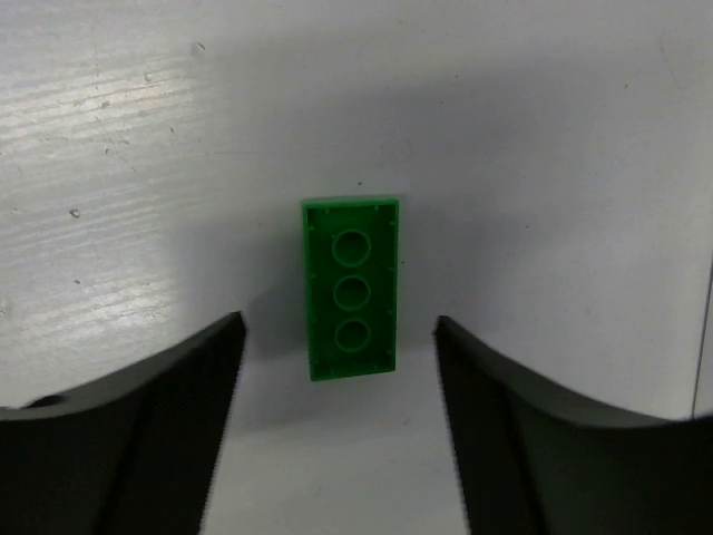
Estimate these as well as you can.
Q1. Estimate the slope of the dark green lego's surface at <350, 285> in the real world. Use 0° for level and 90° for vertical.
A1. 2°

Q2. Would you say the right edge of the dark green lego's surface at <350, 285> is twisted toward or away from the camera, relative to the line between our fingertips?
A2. away from the camera

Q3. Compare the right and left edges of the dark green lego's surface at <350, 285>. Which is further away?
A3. the right edge

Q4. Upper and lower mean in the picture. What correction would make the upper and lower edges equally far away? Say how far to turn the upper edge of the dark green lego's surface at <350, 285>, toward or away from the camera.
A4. turn it away from the camera by 18°

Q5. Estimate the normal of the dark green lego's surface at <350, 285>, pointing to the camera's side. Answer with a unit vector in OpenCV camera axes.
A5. [0.17, 0.27, -0.95]

